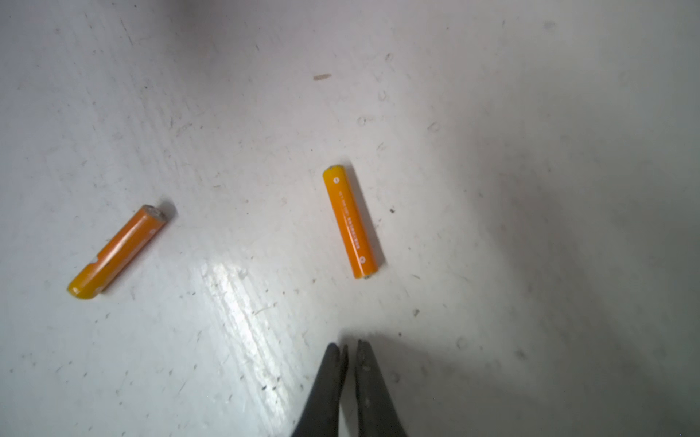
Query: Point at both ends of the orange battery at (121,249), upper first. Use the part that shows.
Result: (157,208) and (78,298)
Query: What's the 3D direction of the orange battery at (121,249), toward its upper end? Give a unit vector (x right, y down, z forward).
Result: (0.66, -0.75, 0.05)
